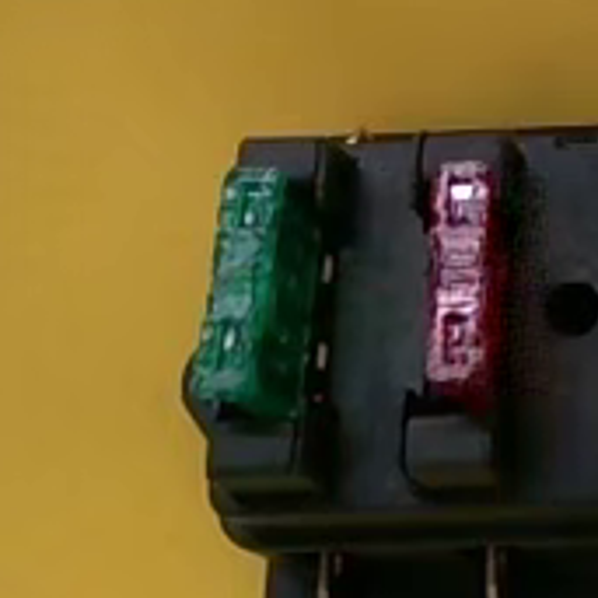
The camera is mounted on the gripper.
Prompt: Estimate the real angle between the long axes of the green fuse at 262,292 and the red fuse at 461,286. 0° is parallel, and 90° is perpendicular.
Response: 6°

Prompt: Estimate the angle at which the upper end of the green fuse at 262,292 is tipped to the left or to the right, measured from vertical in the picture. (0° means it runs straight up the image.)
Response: 8° right

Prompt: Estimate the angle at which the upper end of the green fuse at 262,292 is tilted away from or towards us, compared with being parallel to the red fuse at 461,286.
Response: 4° away

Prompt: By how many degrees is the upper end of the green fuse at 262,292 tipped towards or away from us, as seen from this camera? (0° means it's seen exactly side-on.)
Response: 25° away

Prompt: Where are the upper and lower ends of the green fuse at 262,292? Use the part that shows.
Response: 280,170 and 243,417

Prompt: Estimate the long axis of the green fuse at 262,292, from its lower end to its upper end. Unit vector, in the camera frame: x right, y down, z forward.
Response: x=0.11, y=-0.90, z=0.42

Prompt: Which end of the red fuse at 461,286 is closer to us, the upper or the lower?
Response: lower

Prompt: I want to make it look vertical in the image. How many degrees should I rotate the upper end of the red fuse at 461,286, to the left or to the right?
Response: 0°

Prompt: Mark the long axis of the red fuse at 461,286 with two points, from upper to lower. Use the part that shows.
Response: 461,162 and 462,411

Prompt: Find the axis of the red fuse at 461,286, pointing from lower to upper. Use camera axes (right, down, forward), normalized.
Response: x=0.03, y=-0.94, z=0.35

